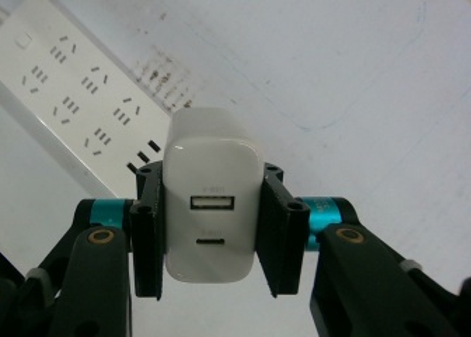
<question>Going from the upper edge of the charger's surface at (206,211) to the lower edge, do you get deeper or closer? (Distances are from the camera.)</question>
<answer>deeper</answer>
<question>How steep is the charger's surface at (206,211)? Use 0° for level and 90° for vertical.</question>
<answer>19°</answer>
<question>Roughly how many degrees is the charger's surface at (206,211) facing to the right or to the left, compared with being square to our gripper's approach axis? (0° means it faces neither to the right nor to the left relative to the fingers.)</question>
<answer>0°</answer>
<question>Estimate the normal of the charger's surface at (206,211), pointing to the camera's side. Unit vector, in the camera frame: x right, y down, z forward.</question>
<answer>x=0.19, y=0.31, z=-0.93</answer>
